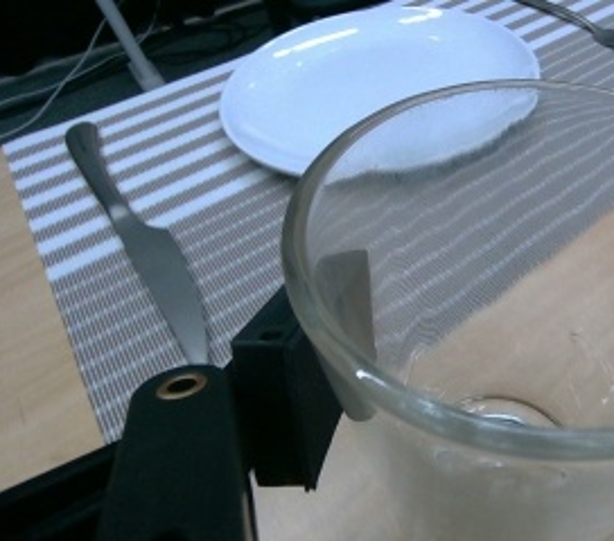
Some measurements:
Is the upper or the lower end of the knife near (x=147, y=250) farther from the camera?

Upper

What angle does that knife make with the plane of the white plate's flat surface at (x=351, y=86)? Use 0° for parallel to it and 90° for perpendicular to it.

2°

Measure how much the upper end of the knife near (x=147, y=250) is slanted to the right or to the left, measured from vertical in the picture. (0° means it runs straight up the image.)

33° left

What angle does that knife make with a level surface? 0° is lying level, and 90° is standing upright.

1°

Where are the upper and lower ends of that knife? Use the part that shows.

(x=66, y=128) and (x=216, y=356)

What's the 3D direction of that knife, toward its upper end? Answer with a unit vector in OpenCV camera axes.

[-0.50, -0.57, 0.65]

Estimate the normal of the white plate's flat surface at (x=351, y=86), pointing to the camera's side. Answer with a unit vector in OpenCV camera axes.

[-0.26, -0.59, -0.76]

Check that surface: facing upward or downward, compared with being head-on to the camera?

Up

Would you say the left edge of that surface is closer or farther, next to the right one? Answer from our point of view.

Farther

